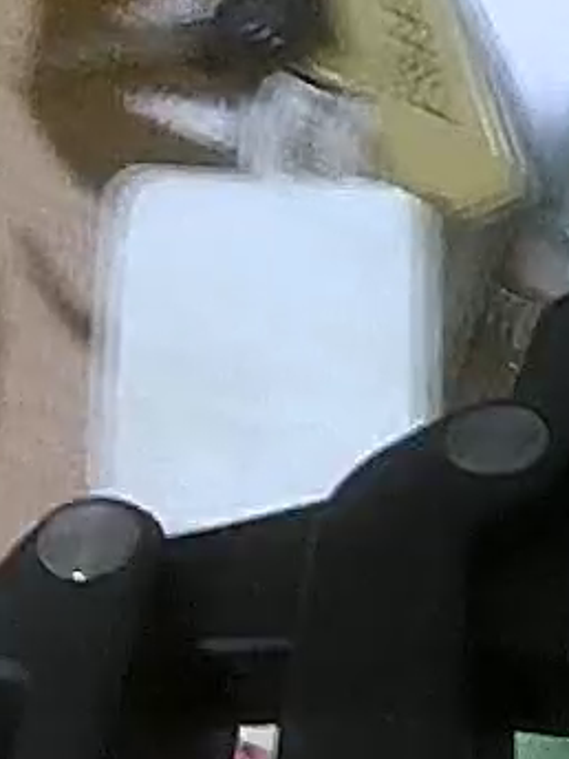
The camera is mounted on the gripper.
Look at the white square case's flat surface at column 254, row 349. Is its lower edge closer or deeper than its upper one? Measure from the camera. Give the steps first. Normal (right, down, forward): (-0.17, -0.19, -0.97)
Result: closer
